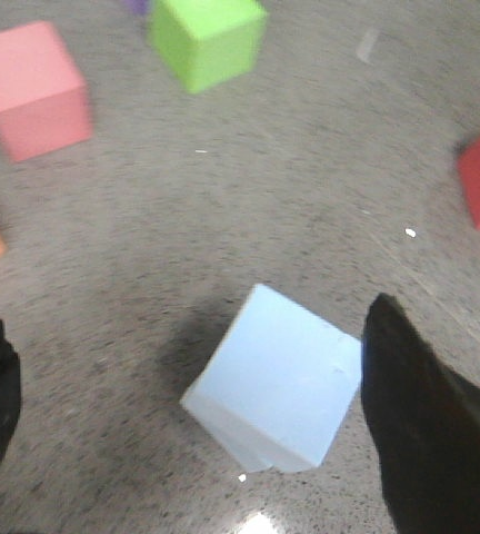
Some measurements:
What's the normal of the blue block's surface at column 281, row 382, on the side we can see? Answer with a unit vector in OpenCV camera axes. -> [0.13, -0.38, -0.92]
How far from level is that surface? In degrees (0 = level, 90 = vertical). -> 4°
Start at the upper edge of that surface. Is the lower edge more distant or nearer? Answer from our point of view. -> Nearer
